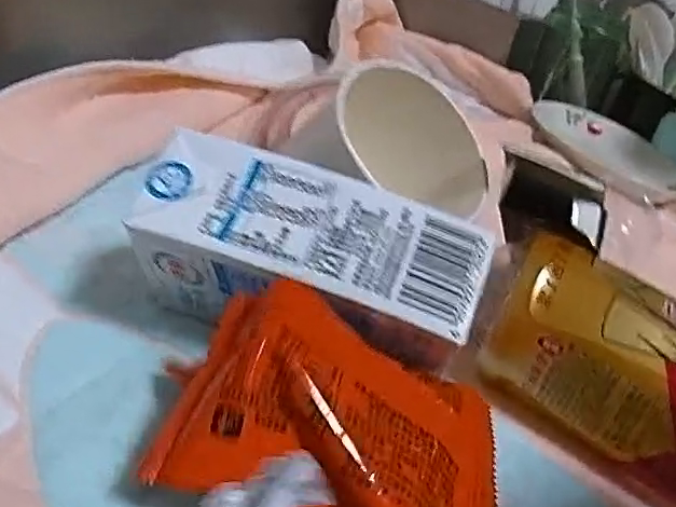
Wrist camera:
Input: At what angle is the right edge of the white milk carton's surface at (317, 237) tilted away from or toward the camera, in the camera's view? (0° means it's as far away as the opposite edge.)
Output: away by 3 degrees
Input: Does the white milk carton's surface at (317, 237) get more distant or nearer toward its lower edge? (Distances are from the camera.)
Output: nearer
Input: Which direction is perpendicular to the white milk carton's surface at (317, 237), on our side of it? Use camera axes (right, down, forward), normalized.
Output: x=0.08, y=-0.51, z=-0.86
